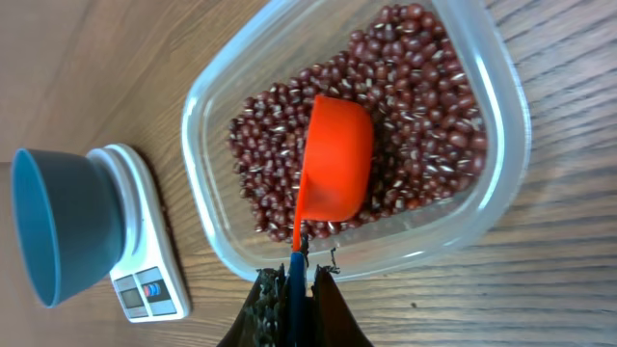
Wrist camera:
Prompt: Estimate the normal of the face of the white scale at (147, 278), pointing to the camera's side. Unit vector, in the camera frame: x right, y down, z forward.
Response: x=-0.55, y=0.22, z=-0.80

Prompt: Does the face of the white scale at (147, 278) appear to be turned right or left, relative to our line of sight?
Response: Left

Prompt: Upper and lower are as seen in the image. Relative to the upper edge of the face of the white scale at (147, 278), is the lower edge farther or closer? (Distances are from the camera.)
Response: Farther

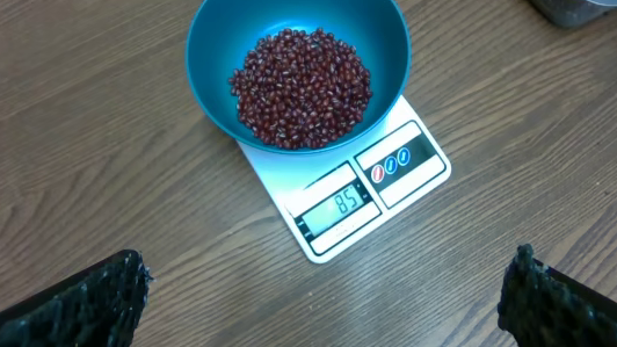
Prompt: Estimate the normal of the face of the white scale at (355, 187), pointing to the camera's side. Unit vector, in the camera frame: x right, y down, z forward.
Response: x=0.00, y=-0.14, z=-0.99

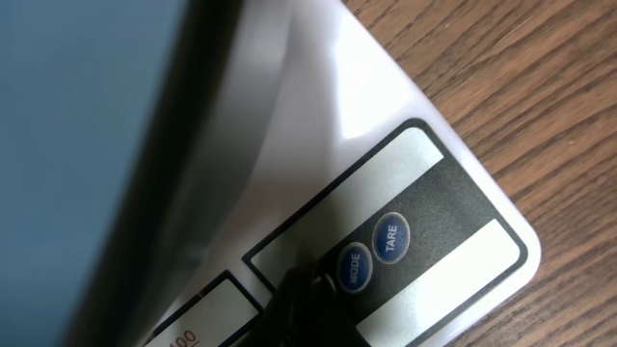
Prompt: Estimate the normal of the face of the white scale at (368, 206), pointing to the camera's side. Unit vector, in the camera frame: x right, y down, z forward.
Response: x=-0.06, y=0.07, z=-1.00

